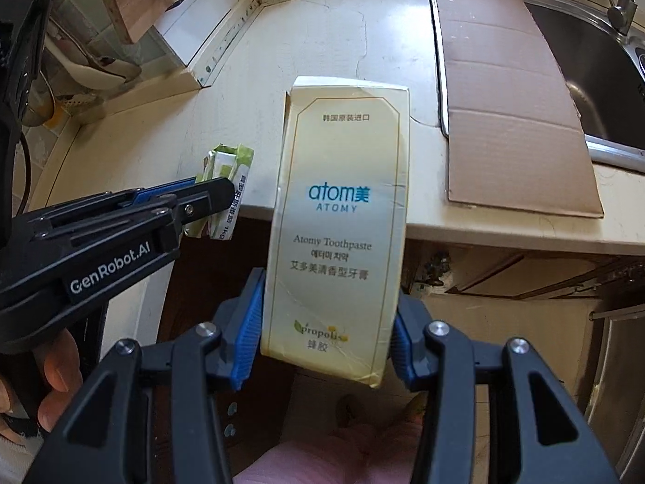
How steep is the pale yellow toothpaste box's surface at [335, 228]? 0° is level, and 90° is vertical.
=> 11 deg
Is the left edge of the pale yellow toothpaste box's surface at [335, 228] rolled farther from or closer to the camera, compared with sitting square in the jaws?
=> Farther
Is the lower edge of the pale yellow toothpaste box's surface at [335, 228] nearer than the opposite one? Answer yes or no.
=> Yes
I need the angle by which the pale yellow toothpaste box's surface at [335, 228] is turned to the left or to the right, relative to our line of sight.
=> Left by 17 deg
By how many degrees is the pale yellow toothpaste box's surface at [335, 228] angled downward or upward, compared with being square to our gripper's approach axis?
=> Up by 29 deg
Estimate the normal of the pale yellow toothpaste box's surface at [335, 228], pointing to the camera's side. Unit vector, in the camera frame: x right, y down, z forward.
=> [-0.33, -0.09, -0.94]
